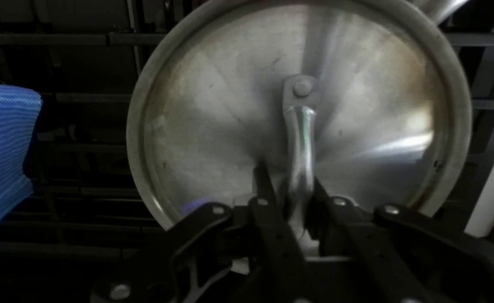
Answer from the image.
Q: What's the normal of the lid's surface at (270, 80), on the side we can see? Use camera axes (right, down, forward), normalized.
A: x=-0.06, y=0.32, z=-0.94
